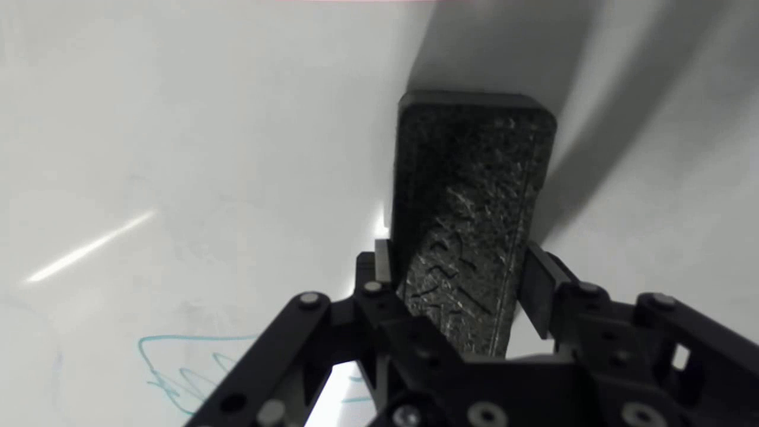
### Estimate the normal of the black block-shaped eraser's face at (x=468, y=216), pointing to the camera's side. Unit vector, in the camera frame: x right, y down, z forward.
[-0.06, 0.36, -0.93]

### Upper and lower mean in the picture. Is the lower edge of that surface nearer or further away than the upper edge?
Further away

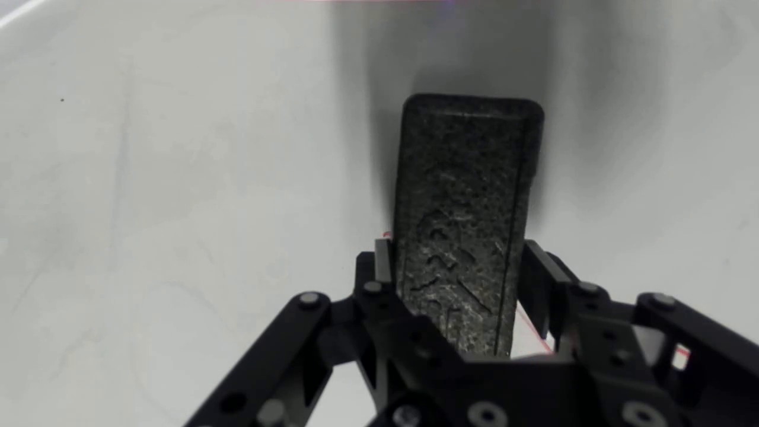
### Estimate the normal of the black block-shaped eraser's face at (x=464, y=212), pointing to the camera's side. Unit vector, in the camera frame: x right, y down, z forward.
[-0.09, 0.16, -0.98]

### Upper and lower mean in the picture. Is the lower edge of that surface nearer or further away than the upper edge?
Further away

